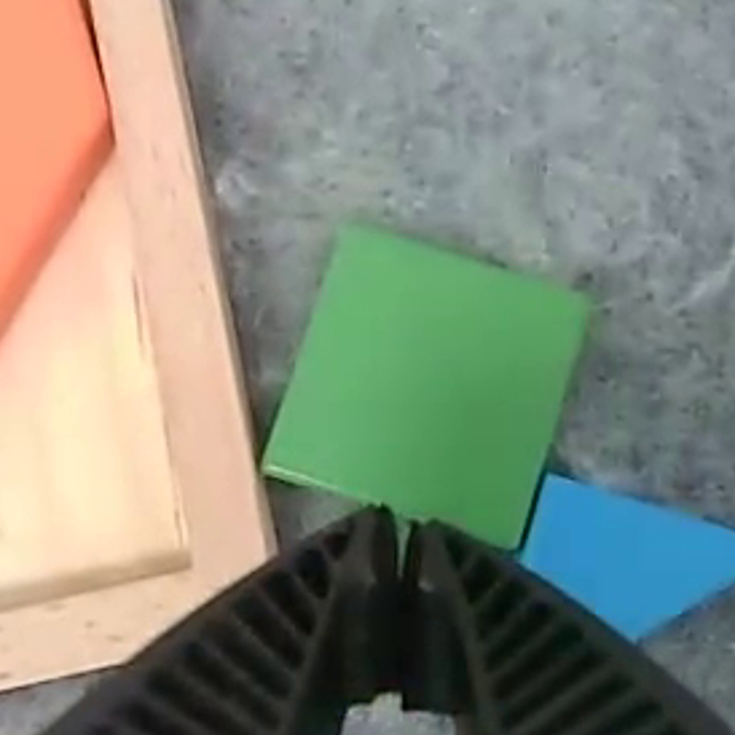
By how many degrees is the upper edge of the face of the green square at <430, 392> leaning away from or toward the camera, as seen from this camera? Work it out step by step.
Normal (right, down, forward): x=-0.05, y=-0.15, z=-0.99
Result: Away by 7 degrees.
